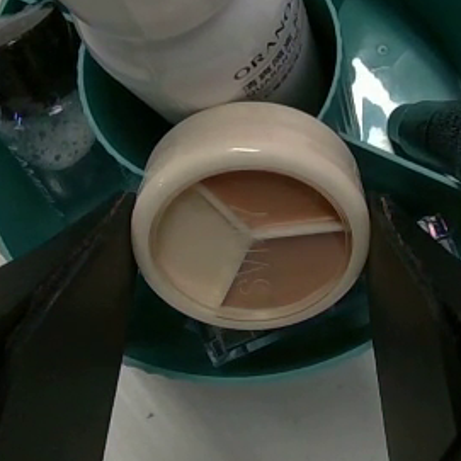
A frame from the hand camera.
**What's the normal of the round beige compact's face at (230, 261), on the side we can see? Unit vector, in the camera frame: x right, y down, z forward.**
(-0.03, 0.46, -0.89)

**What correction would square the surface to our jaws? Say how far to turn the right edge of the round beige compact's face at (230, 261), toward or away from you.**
Turn it 2° toward me.

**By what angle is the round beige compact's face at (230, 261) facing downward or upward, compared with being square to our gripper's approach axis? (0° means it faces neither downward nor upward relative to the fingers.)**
32° upward.

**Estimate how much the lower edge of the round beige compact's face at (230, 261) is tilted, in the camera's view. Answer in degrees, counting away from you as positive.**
30

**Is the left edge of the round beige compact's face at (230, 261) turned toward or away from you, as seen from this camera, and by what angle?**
2° away from me.

